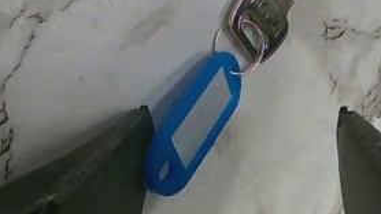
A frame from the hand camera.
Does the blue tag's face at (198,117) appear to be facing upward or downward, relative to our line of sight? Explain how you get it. Normal (right, down, forward): x=0.55, y=0.20, z=-0.81
Result: down
